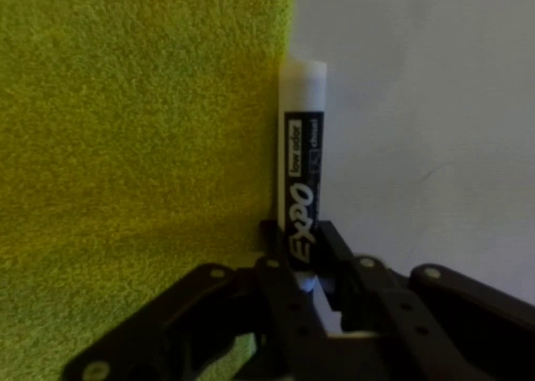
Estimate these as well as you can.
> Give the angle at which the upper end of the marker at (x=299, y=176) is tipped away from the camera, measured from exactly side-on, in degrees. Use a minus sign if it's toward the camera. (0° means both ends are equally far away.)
-12
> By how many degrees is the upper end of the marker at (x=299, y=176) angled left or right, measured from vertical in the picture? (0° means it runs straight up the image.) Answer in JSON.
{"direction": "right", "degrees": 1}
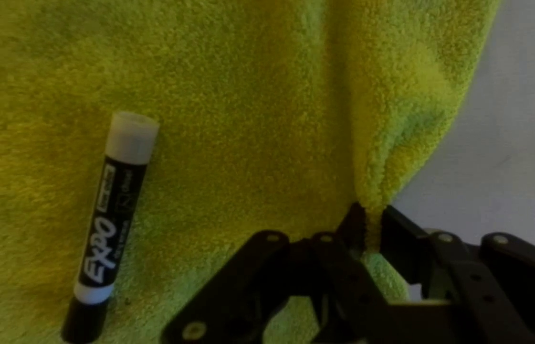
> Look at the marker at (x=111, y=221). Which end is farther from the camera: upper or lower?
Lower
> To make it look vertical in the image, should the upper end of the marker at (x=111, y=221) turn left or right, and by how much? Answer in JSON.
{"turn": "left", "degrees": 15}
